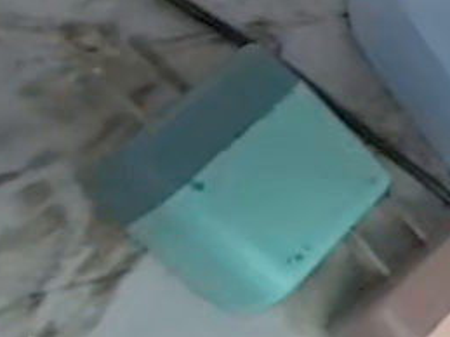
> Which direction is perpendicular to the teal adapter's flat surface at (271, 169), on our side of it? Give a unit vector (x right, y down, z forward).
x=0.35, y=-0.25, z=-0.90
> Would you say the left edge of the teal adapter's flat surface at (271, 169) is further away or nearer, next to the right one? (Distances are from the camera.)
nearer
